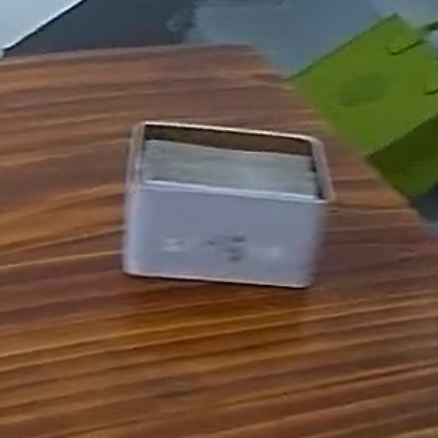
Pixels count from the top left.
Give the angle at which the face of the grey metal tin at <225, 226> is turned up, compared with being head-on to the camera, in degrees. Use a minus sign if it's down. -31
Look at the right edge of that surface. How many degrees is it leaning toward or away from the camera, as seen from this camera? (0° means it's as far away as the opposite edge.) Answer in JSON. {"direction": "away", "degrees": 1}
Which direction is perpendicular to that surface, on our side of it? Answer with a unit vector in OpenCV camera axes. [0.01, 0.51, -0.86]
